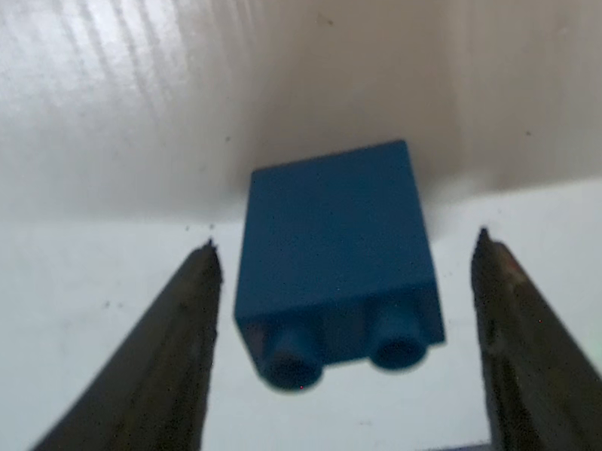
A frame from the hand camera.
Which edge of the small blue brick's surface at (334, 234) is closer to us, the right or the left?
Right
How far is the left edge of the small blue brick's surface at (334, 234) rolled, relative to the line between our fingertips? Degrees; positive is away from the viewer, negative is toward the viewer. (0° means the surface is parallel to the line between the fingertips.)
7
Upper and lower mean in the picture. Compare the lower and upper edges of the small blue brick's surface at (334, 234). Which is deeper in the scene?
Upper
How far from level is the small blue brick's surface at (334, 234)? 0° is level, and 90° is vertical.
90°
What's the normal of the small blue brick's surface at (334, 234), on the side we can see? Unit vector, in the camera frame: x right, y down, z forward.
x=-0.16, y=-0.66, z=-0.74
